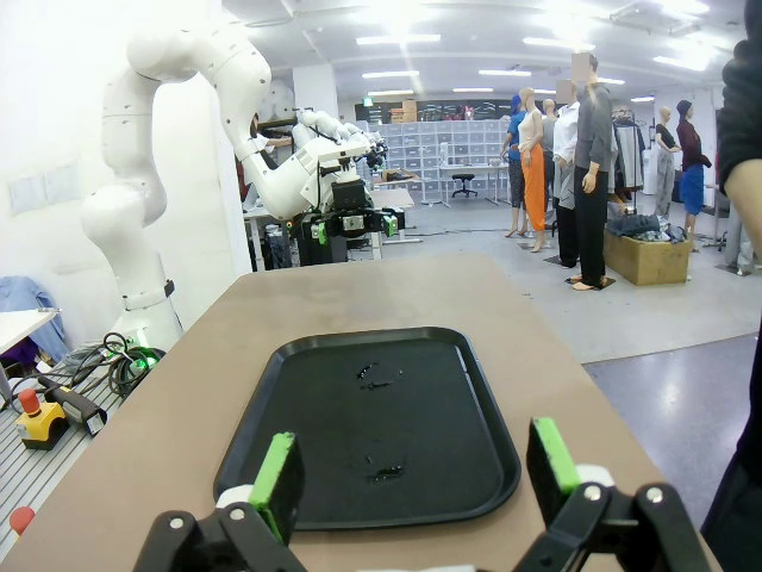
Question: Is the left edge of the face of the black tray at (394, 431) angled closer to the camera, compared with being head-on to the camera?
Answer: Nope.

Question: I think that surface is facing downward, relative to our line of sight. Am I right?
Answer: Nope.

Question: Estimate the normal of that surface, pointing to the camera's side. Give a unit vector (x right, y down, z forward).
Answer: x=-0.11, y=-0.94, z=-0.32

